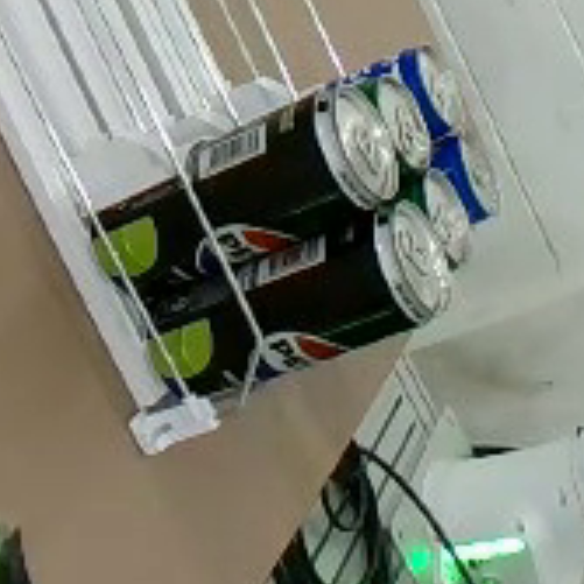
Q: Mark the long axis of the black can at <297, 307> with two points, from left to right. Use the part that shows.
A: <149, 359> and <444, 255>
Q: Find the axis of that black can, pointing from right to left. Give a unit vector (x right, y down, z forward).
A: (-0.85, 0.31, 0.42)
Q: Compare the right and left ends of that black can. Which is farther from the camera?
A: Left.
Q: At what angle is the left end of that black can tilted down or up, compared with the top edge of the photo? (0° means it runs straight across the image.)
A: Down by 19°.
